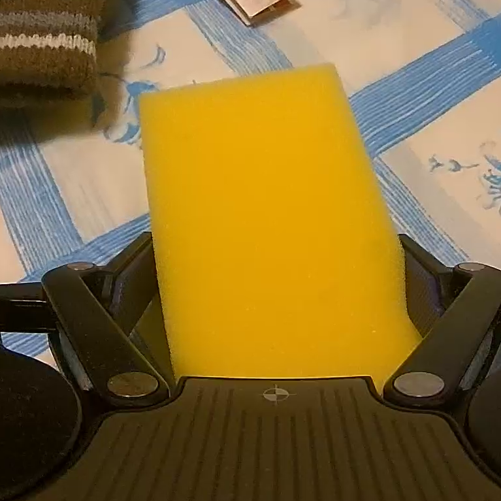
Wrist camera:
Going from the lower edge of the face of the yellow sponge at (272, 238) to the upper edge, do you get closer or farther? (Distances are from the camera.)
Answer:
Farther
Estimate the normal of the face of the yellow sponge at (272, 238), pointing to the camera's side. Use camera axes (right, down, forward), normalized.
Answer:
x=-0.03, y=-0.33, z=-0.94
